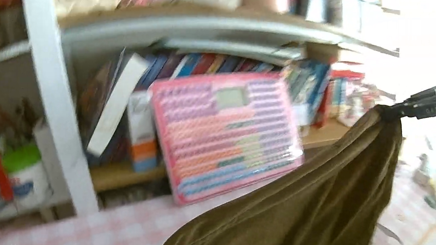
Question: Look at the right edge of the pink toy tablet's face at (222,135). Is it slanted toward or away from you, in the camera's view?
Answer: away

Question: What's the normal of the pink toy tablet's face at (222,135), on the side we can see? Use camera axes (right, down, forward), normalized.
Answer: (0.50, -0.17, -0.85)

